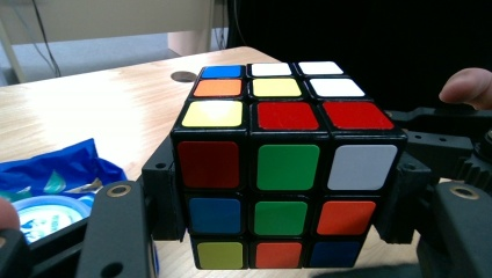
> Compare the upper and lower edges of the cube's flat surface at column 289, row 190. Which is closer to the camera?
upper
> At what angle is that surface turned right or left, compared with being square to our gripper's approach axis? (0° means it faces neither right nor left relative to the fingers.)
2 degrees left
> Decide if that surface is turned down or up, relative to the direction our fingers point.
down
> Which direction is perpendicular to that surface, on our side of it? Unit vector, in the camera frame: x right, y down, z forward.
x=-0.03, y=0.49, z=-0.87
